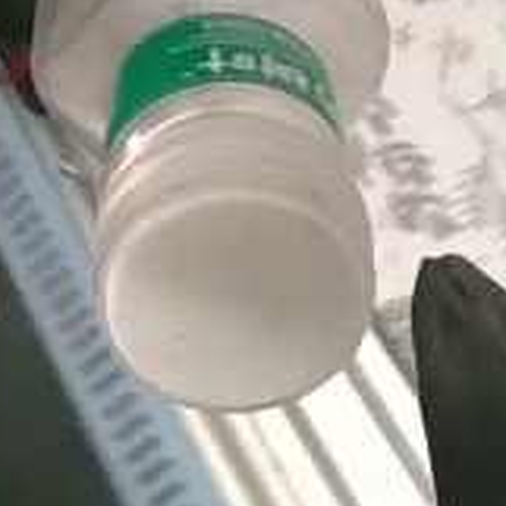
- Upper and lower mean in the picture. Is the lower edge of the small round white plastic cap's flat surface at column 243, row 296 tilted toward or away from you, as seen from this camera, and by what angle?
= away by 30 degrees
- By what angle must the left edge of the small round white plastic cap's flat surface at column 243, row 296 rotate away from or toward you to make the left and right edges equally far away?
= turn it away from me by 6 degrees
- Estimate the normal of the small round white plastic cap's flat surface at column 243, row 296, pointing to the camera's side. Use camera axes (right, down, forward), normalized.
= x=0.10, y=0.47, z=-0.87
